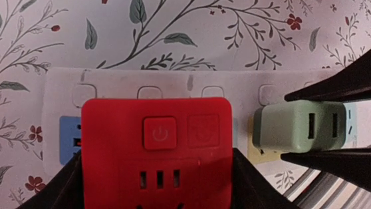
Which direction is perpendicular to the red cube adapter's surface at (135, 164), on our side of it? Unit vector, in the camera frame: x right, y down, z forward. (0.21, -0.01, -0.98)
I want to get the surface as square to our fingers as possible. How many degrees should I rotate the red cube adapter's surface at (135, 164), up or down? Turn it 40° down.
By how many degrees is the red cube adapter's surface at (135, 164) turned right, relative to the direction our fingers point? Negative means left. 7
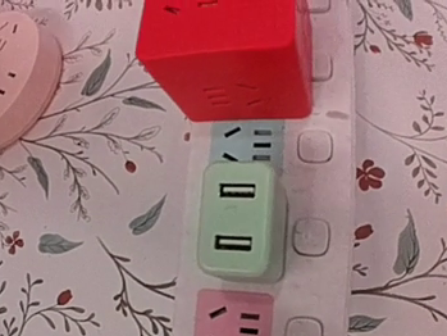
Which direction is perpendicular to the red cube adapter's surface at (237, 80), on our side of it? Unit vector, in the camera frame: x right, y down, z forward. (-0.03, 0.95, -0.32)
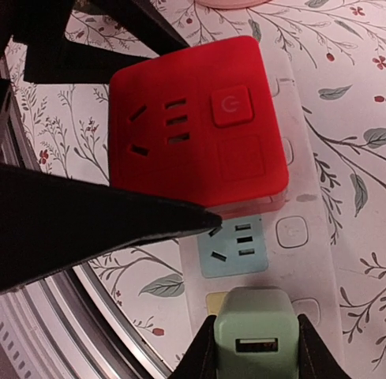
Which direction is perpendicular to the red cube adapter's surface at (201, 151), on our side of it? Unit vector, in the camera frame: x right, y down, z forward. (-0.29, -0.15, -0.95)
